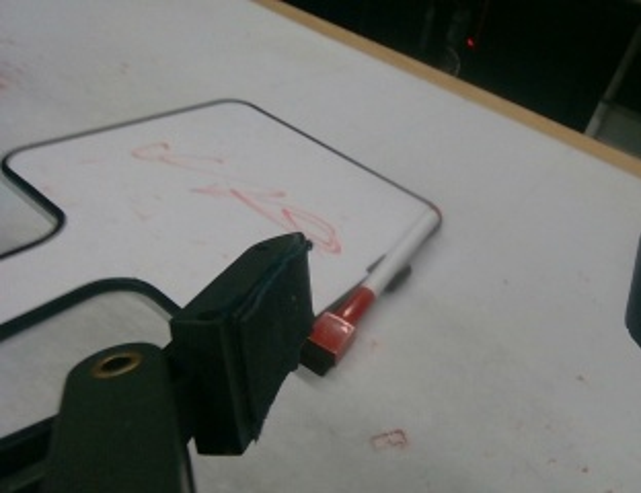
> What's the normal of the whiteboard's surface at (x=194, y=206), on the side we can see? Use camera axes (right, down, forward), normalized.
[0.06, -0.75, -0.65]
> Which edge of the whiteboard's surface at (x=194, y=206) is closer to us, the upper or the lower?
The lower edge
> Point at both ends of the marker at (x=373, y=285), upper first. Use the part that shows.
(x=437, y=210) and (x=305, y=365)
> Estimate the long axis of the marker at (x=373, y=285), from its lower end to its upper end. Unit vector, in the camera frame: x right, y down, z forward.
[0.54, -0.48, 0.69]
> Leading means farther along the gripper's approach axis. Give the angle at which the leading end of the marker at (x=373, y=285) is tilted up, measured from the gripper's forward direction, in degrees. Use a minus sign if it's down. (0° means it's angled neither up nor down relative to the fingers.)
13
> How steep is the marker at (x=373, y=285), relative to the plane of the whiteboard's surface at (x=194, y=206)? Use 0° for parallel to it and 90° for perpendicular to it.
4 deg
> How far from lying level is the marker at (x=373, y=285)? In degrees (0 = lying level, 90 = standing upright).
3 deg
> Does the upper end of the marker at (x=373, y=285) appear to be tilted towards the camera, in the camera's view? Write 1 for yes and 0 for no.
0
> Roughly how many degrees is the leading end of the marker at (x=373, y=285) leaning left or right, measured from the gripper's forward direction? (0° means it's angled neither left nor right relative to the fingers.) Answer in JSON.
{"direction": "right", "degrees": 21}
